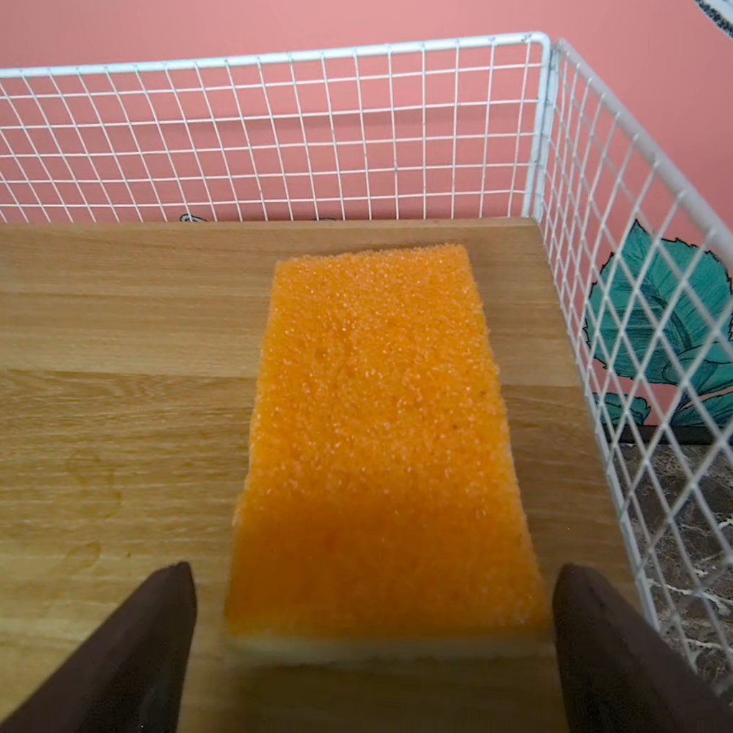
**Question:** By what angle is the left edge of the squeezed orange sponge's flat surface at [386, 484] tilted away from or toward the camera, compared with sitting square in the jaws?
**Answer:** away by 5°

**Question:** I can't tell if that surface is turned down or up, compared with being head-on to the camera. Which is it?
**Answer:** up

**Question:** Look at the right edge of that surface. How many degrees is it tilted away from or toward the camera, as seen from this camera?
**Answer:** toward by 3°

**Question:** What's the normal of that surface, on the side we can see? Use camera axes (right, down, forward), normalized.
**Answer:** [-0.08, -0.65, -0.76]

